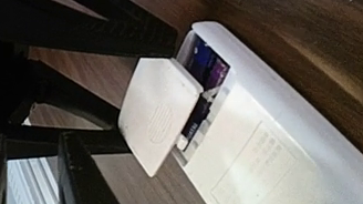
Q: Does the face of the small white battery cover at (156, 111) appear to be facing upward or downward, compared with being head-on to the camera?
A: downward
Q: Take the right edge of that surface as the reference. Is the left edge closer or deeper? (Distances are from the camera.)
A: deeper
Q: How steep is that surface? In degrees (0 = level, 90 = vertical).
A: 2°
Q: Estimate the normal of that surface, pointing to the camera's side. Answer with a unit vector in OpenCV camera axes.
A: [-0.74, 0.17, -0.65]
